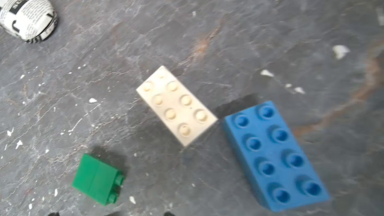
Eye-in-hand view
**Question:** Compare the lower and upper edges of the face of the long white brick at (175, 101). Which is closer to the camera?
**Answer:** Lower.

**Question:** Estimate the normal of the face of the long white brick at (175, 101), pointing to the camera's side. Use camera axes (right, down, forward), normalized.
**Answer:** x=0.01, y=-0.27, z=-0.96

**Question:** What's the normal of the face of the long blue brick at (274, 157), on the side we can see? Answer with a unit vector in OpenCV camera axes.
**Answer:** x=-0.01, y=-0.26, z=-0.97

